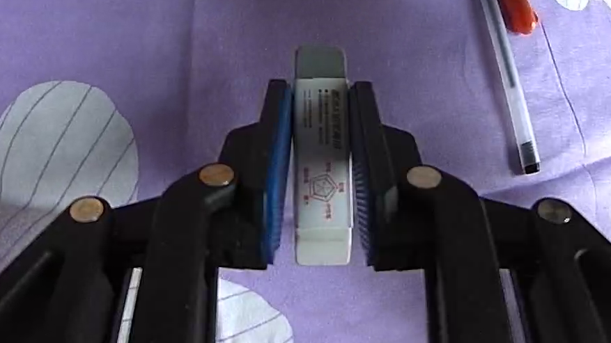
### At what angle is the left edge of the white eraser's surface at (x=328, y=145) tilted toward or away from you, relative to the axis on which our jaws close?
0 deg

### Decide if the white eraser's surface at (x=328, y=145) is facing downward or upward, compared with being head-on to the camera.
Upward

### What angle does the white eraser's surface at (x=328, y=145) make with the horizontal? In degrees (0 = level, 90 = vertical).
17 deg

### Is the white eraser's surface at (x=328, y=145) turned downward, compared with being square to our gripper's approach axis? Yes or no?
No

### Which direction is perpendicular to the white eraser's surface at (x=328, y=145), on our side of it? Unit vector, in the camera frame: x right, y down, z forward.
[-0.03, -0.09, -1.00]

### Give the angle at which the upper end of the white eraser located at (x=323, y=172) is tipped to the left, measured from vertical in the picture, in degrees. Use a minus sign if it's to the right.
0

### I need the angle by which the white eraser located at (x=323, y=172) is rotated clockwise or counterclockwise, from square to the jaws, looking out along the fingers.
0 deg

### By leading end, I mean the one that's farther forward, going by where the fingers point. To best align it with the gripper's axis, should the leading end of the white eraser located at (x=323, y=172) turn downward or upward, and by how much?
Turn it downward by 47 deg

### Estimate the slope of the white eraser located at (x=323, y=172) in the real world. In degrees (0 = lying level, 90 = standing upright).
7 deg

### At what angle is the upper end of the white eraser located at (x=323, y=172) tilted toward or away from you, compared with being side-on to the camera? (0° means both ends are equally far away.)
Away from me by 3 deg

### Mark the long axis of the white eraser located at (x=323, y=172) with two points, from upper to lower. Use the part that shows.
(x=323, y=77) and (x=323, y=265)

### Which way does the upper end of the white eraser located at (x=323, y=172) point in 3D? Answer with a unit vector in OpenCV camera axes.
[0.01, -1.00, 0.04]

